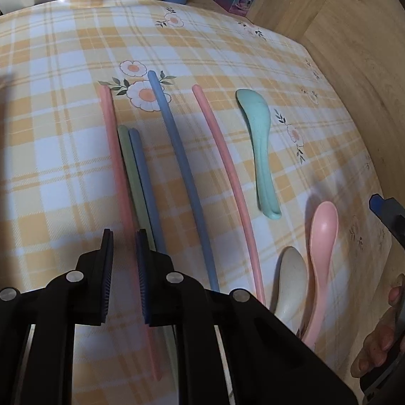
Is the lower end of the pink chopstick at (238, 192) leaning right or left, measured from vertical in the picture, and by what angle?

right by 17°

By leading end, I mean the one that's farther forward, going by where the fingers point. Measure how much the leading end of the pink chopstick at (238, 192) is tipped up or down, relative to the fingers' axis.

up by 53°

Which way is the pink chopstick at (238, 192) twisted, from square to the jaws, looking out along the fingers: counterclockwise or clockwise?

counterclockwise

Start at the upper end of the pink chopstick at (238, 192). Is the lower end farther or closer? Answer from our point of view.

closer

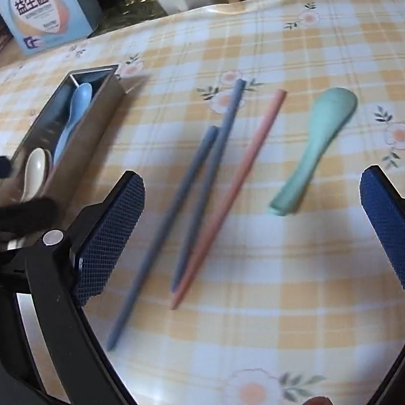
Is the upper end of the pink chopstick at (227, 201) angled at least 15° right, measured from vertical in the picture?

yes

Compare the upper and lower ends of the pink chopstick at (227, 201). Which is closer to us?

the lower end

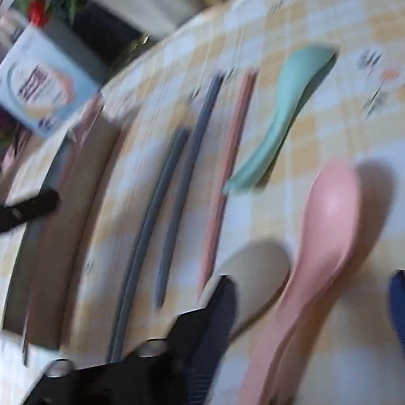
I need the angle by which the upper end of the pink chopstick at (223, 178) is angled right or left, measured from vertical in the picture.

right by 13°

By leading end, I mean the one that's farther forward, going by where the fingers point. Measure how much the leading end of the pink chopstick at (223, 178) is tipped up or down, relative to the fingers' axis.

up by 46°

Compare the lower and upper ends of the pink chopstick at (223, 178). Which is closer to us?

the lower end

